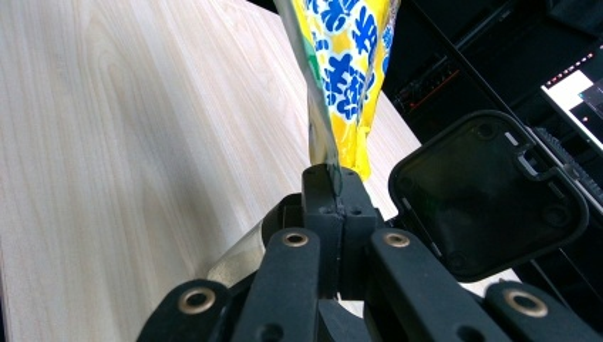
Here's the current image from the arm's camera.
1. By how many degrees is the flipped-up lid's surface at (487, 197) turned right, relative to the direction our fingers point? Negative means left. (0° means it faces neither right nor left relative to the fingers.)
-40
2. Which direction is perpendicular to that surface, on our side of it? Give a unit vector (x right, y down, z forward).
(-0.61, -0.03, -0.79)
